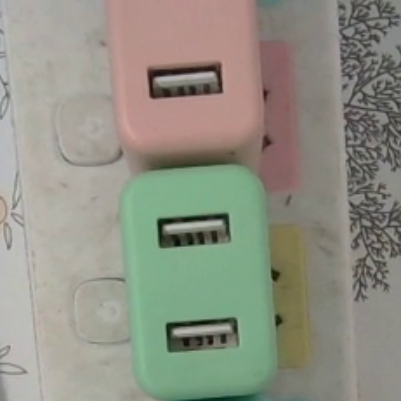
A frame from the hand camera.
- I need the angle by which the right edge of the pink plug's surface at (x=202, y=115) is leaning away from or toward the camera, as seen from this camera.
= 3 degrees toward the camera
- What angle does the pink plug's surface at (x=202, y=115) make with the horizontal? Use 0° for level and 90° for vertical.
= 3 degrees
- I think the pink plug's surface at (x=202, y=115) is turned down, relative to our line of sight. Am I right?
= no
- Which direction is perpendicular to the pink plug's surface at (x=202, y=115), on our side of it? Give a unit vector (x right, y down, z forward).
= [-0.06, -0.22, -0.97]
